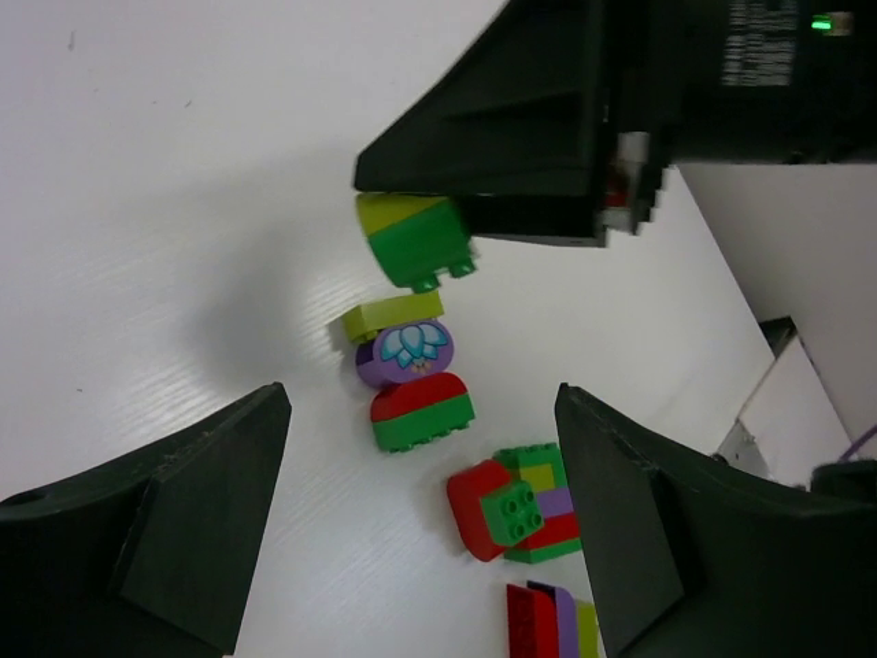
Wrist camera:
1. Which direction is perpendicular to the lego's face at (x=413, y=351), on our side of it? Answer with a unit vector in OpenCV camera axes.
x=0.51, y=-0.21, z=-0.83
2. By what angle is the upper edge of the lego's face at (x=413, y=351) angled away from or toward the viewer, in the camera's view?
away by 12 degrees
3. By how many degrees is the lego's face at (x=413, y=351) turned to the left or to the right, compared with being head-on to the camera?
right by 29 degrees
